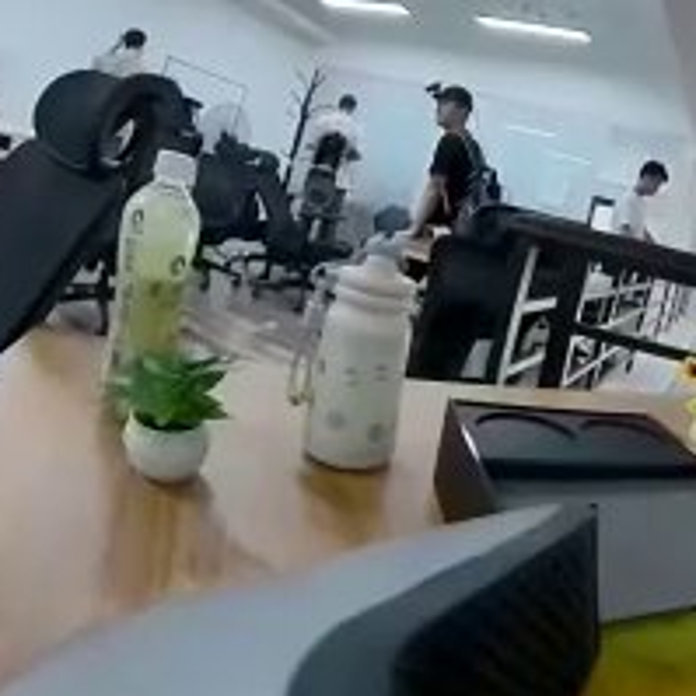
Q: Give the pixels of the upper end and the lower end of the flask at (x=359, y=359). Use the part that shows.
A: (x=379, y=254) and (x=345, y=469)
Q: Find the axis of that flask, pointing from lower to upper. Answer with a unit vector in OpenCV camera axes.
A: (0.16, -0.98, -0.11)
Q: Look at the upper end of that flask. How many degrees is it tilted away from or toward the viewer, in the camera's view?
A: toward by 7°
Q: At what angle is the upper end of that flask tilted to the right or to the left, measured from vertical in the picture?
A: right by 9°
